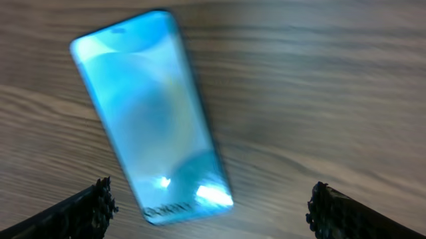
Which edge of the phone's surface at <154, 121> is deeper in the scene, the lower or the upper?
Lower.

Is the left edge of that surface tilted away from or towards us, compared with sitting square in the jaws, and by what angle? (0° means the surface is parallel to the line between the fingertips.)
4 degrees away.

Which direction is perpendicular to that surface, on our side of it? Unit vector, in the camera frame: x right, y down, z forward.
x=-0.07, y=0.25, z=-0.96

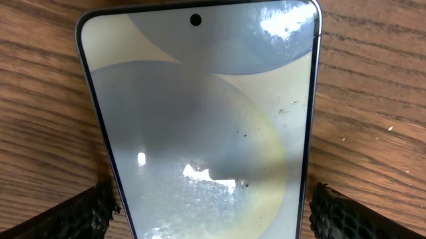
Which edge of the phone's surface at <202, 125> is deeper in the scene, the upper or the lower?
Lower.

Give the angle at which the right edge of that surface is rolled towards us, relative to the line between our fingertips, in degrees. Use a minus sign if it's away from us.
-2

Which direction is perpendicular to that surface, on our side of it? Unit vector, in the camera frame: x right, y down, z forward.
x=0.03, y=0.36, z=-0.93

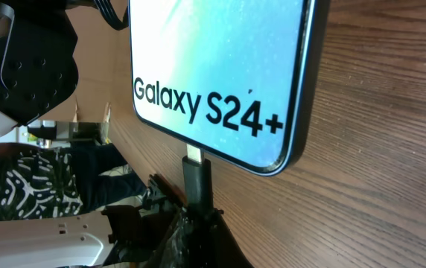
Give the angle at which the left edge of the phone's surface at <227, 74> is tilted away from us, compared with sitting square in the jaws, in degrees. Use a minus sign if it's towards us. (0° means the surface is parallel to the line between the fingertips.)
45

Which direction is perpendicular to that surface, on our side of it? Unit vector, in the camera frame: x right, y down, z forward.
x=-0.69, y=0.12, z=-0.71

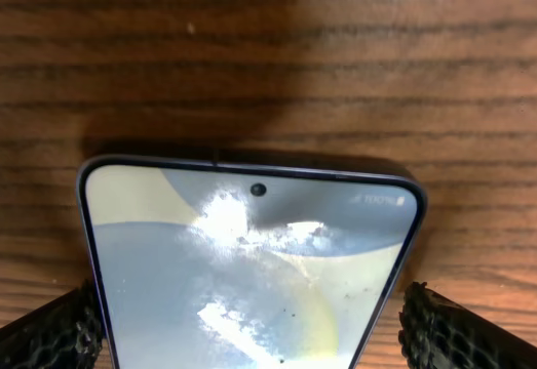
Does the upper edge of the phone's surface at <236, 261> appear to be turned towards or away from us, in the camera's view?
Towards.

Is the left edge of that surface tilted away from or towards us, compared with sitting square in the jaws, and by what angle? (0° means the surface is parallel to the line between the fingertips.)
1 degree towards.

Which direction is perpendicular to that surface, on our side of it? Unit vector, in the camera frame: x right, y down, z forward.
x=0.04, y=0.49, z=-0.87

